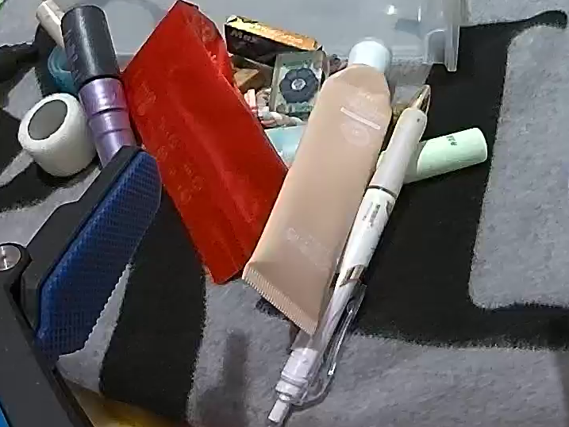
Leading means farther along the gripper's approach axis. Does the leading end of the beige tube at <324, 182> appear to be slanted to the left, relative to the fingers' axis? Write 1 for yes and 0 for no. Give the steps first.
Ends: upper <378, 41>; lower <269, 319>
Axis, lower to upper (right, down, forward): [0.33, -0.75, 0.57]
Fingers: [0.14, -0.61, 0.78]
Result: 0
